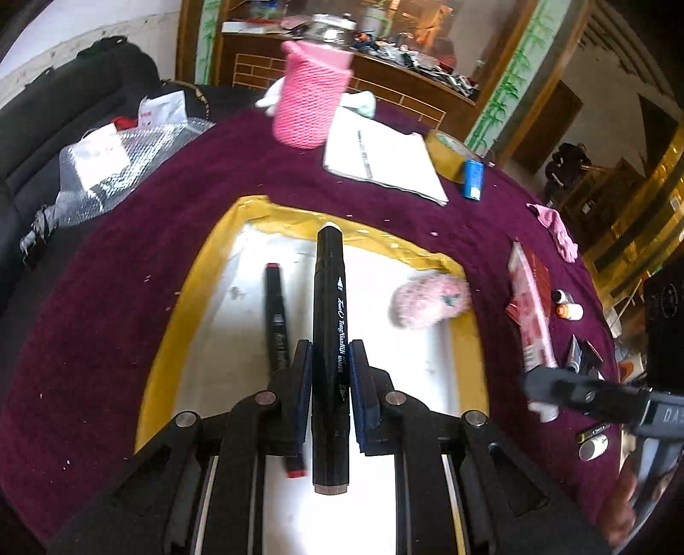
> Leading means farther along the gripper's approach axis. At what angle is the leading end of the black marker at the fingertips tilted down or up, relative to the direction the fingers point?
up by 44 deg
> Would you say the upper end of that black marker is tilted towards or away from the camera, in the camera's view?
away from the camera
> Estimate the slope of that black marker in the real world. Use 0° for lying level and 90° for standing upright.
2 deg
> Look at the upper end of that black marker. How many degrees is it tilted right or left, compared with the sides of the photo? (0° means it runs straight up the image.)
0 deg
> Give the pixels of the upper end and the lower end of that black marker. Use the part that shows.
(329, 226) and (330, 495)
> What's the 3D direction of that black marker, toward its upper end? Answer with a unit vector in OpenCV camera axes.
[-0.03, -0.85, 0.52]
